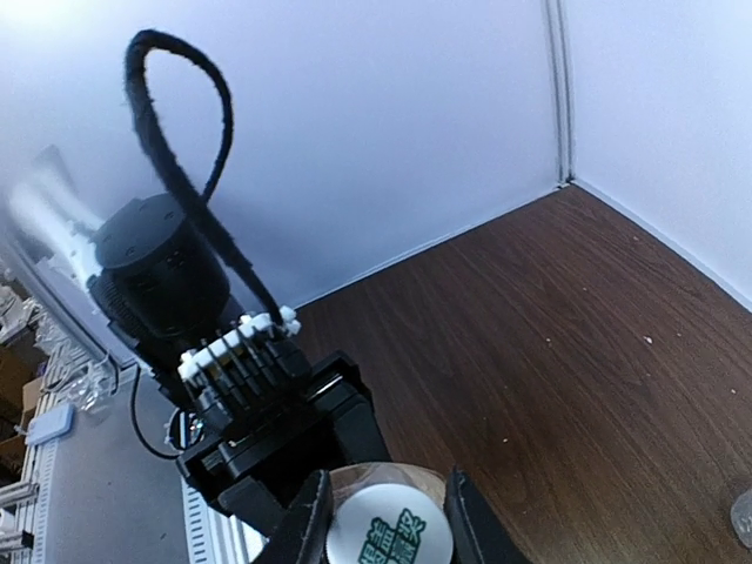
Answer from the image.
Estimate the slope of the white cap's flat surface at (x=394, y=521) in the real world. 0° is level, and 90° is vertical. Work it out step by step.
Normal (right, down, forward): (0.04, -0.60, -0.80)
Up: (-0.26, -0.71, -0.66)
Result: 20 deg
